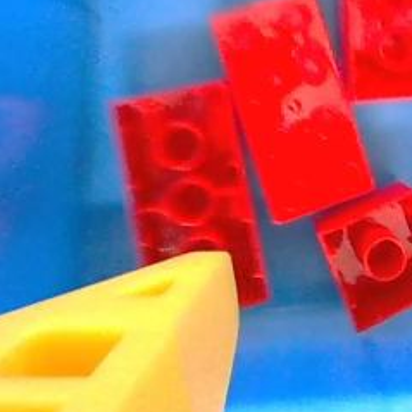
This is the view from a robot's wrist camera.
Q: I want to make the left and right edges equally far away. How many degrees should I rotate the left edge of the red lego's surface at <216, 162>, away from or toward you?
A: 0°
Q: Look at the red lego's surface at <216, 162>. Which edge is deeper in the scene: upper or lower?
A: Lower
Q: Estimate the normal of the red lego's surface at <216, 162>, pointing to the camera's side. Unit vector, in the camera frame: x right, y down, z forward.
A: x=-0.02, y=0.25, z=-0.97
